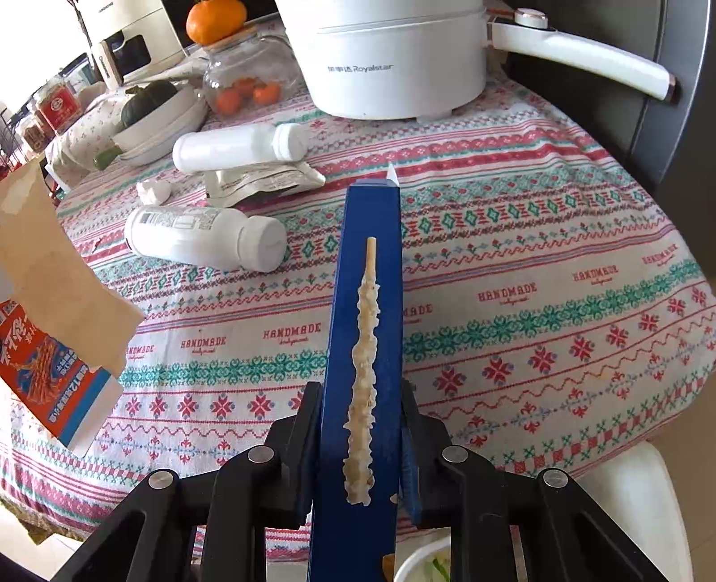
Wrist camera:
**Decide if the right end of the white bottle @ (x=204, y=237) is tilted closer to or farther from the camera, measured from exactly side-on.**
Closer to the camera

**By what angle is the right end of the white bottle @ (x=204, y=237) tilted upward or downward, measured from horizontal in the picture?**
7 degrees downward

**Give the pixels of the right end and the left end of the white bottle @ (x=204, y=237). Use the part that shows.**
(x=285, y=249) and (x=124, y=228)

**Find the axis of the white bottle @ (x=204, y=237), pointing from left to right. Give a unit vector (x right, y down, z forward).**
[0.96, 0.19, -0.23]

